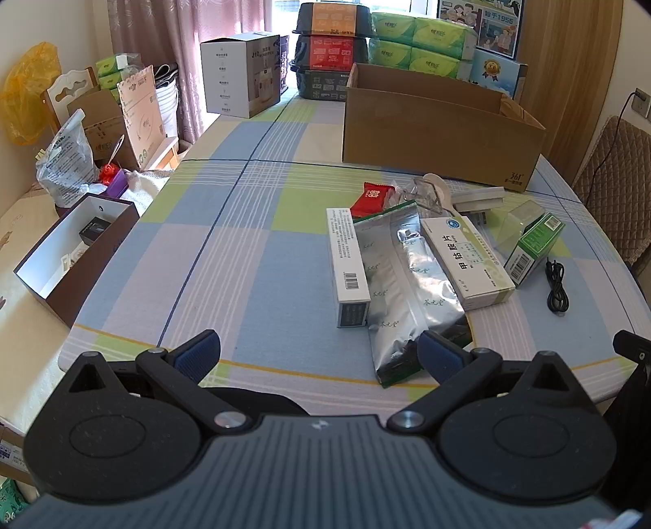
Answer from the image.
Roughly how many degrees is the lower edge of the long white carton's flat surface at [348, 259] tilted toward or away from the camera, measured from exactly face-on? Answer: Toward by 44°
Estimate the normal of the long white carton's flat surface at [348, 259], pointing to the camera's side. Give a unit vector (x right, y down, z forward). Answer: [0.04, -0.69, -0.73]
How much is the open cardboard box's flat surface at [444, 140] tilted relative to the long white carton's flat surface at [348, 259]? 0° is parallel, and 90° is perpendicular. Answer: 87°
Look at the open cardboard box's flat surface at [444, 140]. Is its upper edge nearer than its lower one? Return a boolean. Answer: True
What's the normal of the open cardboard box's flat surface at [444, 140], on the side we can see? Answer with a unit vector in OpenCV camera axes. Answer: [-0.13, 0.76, -0.64]
